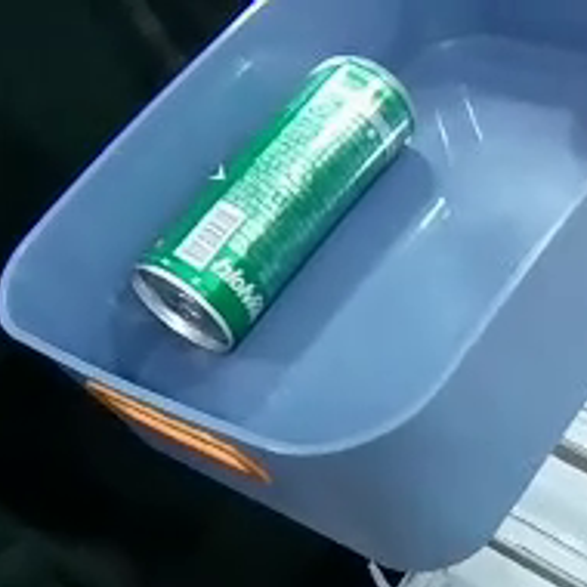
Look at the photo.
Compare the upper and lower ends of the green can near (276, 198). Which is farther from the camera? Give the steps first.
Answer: Ends: lower (170, 328); upper (388, 74)
Axis, upper to lower (right, down, forward): [-0.57, 0.74, -0.35]
Result: upper
